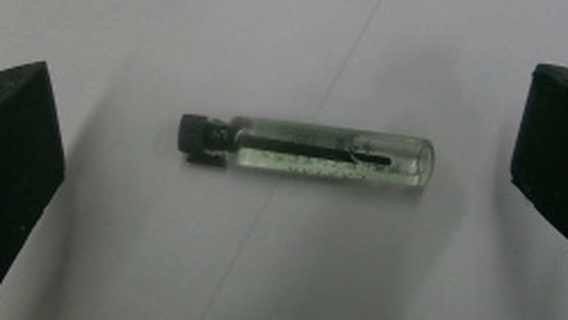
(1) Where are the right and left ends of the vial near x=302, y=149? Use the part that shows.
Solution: x=432, y=164 and x=178, y=136
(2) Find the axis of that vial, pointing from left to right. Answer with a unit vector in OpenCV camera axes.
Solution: [0.99, 0.11, 0.10]
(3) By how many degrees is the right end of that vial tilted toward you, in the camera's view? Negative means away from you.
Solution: -8
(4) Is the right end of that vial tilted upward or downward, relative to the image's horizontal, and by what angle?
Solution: Downward by 6°
